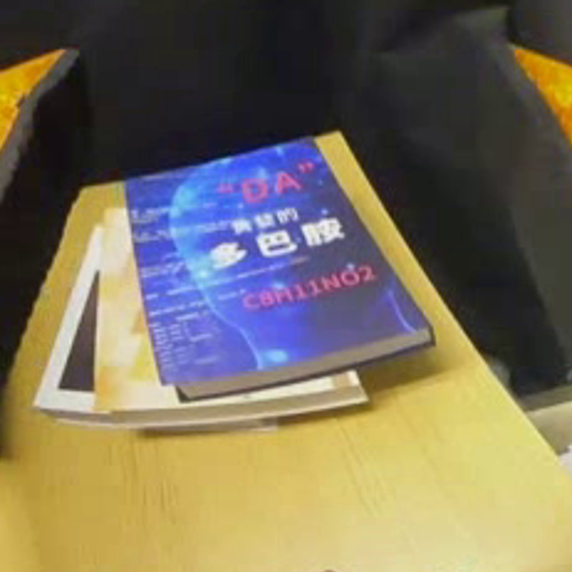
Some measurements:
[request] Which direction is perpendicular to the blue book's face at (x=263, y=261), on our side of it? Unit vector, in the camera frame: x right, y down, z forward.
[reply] x=-0.26, y=-0.58, z=-0.77
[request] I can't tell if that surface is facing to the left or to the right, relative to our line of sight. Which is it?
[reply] left
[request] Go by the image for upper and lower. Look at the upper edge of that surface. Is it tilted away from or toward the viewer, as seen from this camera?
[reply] away
